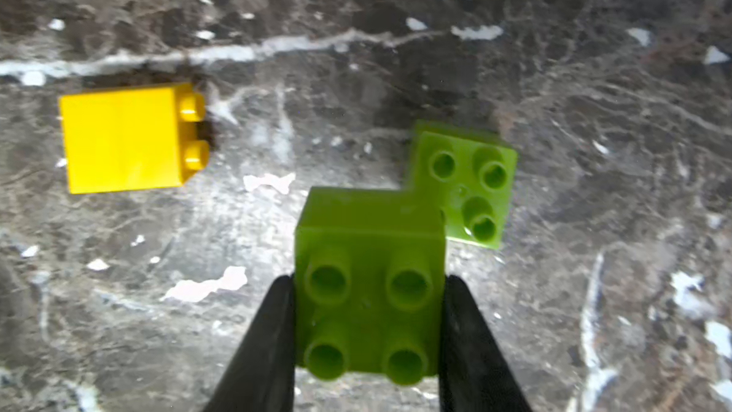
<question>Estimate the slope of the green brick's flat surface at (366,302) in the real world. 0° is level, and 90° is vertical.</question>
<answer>4°</answer>
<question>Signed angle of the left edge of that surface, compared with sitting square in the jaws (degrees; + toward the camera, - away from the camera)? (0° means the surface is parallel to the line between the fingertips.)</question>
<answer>-2</answer>
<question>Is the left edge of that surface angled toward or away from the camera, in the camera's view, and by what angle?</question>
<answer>Away by 3°</answer>
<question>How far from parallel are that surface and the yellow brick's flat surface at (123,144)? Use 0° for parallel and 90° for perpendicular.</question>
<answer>4°</answer>
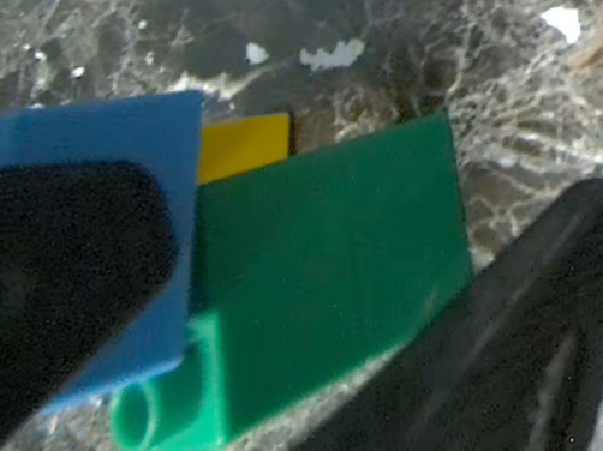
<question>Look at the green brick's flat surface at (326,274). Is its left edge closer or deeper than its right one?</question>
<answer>Closer</answer>
